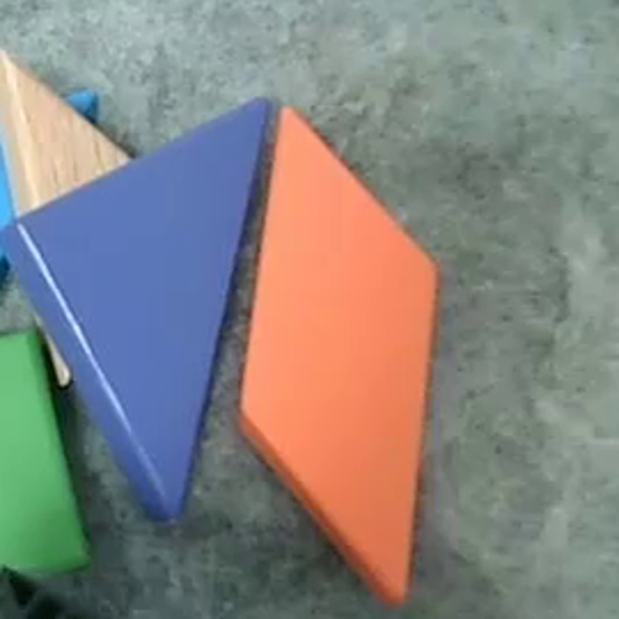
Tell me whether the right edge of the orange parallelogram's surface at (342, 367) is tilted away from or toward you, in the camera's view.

Away

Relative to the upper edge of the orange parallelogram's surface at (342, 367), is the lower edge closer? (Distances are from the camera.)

Yes

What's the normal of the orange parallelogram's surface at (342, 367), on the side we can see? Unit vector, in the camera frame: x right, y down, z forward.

(0.12, -0.35, -0.93)

